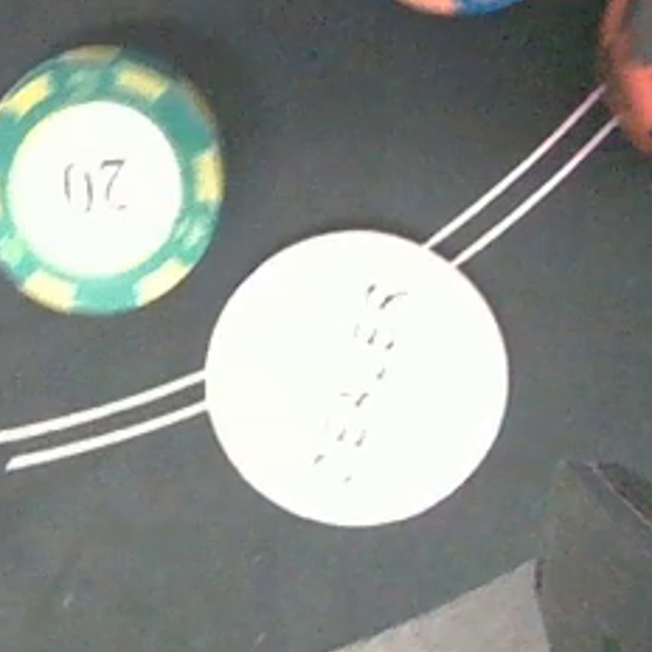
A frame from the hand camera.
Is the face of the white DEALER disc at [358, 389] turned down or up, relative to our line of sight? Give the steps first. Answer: Normal (right, down, forward): [-0.02, 0.18, -0.98]
Result: Down
